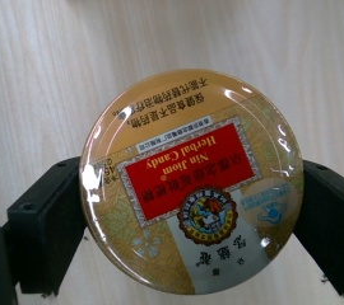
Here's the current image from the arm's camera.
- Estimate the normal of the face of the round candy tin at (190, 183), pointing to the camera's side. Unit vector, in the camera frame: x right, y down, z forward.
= (0.09, -0.02, -1.00)
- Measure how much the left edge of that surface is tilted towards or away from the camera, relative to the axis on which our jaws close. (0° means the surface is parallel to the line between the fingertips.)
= 2° towards
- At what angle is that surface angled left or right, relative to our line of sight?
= 9° right
